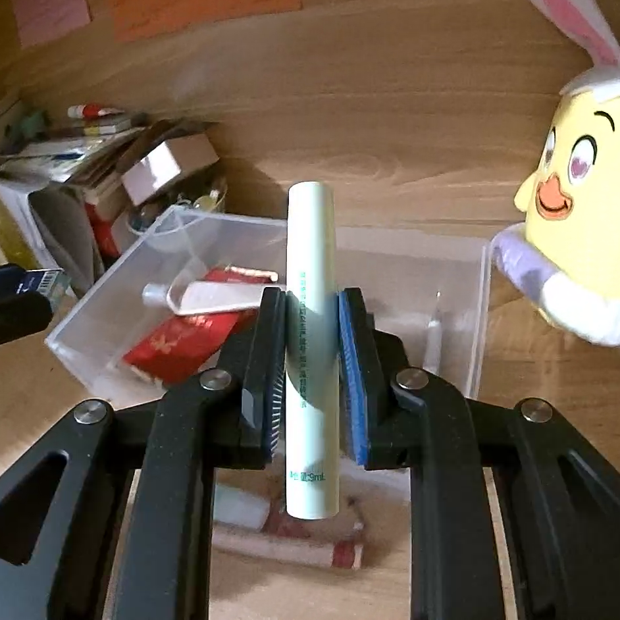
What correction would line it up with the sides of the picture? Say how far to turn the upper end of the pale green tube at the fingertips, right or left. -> Turn it right by 1°
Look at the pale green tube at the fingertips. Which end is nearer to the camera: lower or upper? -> The lower end
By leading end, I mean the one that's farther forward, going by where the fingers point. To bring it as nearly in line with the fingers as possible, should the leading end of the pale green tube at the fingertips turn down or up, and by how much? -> Turn it down by 45°
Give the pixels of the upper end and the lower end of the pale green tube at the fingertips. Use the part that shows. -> (310, 181) and (314, 520)
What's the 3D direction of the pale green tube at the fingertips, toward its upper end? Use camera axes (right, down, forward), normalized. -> x=-0.01, y=-0.97, z=0.25
